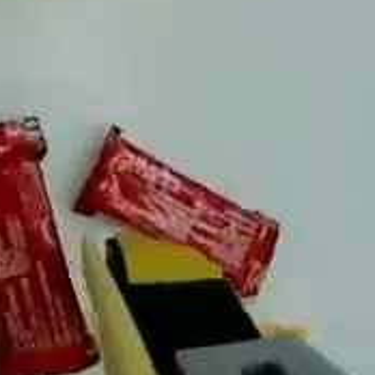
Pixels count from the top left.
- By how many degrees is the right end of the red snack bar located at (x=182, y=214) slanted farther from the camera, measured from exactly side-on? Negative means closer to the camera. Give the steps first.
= Ends: right (x=276, y=260); left (x=89, y=164)
Axis, left to right (right, down, forward): x=0.83, y=0.45, z=0.32
Result: 21
